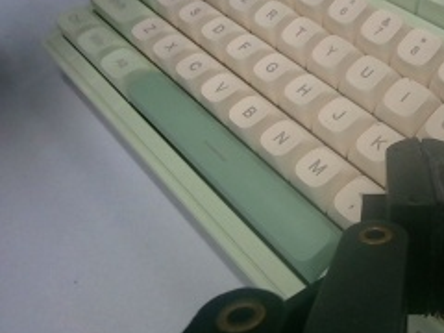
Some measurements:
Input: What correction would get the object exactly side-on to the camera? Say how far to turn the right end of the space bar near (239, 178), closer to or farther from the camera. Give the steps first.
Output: Ends: right (329, 263); left (136, 78)
Axis, left to right (right, down, forward): [0.52, 0.54, -0.67]
Result: Turn it 43 degrees farther from the camera.
